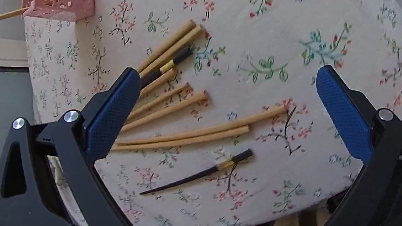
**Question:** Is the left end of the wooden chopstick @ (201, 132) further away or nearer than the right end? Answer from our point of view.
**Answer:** further away

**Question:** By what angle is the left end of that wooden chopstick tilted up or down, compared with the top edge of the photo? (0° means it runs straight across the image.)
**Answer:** 11 deg down

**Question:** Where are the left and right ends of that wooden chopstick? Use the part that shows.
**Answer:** (115, 143) and (285, 108)

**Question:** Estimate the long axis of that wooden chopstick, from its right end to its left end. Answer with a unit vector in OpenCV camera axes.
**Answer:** x=-0.81, y=0.23, z=0.55

